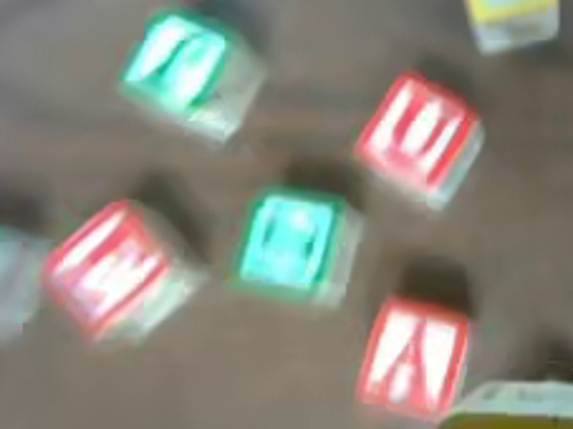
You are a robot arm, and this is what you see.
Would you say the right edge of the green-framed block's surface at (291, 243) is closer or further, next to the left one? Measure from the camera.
Closer.
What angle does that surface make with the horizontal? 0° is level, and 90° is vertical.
0°.
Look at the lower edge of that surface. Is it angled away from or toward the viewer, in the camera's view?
Toward the viewer.
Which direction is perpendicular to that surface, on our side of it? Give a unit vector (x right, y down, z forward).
x=-0.30, y=-0.18, z=-0.94
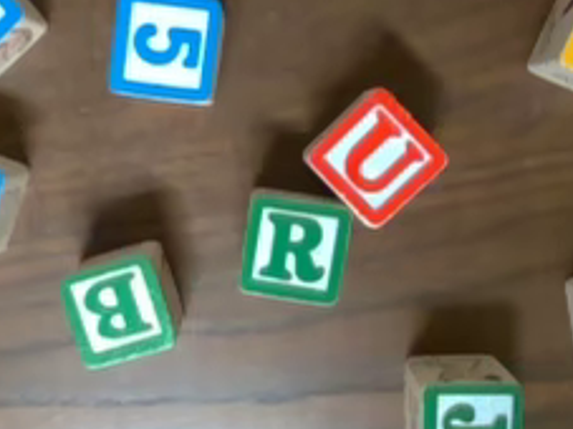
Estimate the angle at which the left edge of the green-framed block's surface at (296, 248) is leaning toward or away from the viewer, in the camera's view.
2° toward the viewer.
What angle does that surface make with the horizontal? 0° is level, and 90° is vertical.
1°.
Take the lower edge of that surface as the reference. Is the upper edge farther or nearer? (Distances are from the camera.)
Nearer.
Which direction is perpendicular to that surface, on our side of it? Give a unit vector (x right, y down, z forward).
x=0.03, y=0.10, z=-0.99
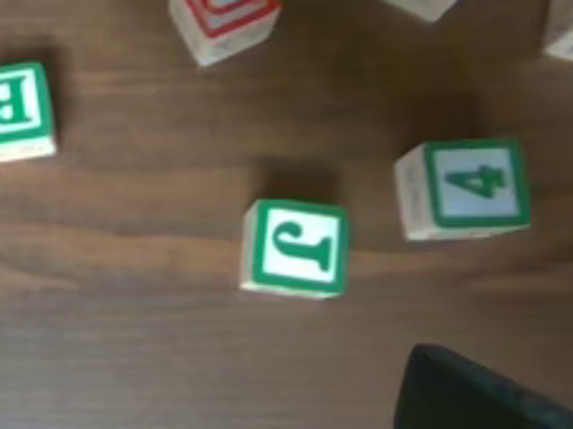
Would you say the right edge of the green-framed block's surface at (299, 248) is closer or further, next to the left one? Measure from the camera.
Further.
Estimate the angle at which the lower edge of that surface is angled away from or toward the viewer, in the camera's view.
6° toward the viewer.
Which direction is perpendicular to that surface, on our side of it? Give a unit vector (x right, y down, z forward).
x=0.16, y=-0.13, z=-0.98
